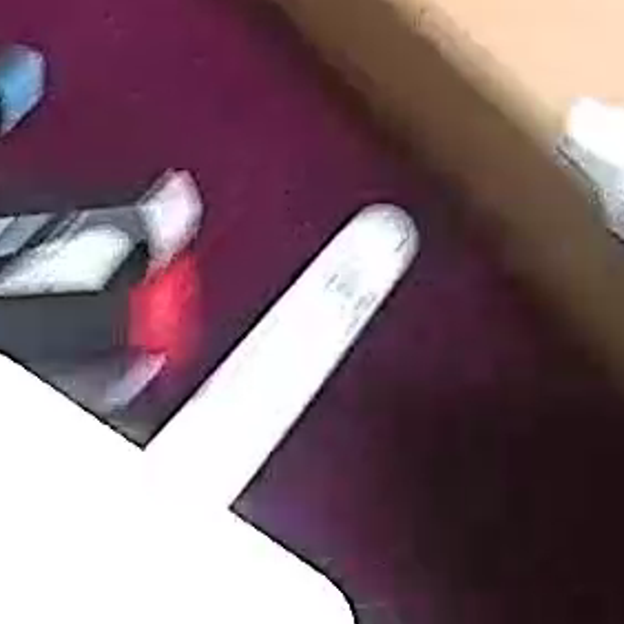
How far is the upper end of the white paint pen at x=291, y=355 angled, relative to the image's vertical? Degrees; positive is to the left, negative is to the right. -38
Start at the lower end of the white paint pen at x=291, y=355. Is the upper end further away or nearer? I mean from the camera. Further away.
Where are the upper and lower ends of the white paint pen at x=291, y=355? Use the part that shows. x=402, y=211 and x=176, y=496
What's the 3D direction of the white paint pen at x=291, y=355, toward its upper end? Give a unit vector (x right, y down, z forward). [0.36, -0.44, 0.82]
